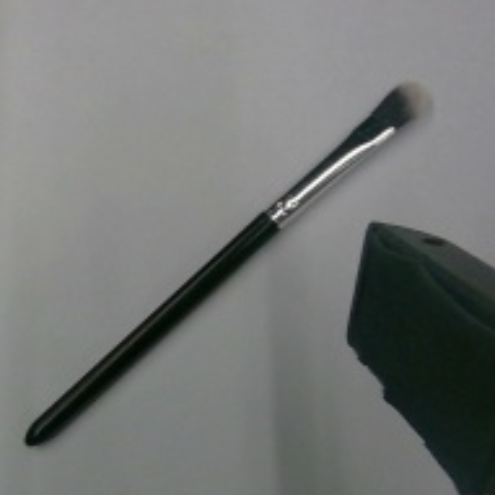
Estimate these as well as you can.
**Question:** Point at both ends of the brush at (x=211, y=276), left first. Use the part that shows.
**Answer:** (x=26, y=443) and (x=419, y=87)

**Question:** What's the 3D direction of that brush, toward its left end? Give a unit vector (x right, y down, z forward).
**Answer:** x=-0.73, y=0.68, z=-0.06

